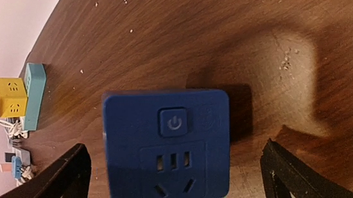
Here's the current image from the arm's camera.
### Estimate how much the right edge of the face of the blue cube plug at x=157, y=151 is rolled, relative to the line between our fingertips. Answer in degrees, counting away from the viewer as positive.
14

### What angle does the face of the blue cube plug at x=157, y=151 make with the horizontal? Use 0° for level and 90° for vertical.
53 degrees

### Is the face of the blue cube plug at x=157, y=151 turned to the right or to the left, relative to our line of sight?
right

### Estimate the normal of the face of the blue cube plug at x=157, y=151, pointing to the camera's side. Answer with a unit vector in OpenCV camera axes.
(0.25, 0.02, -0.97)

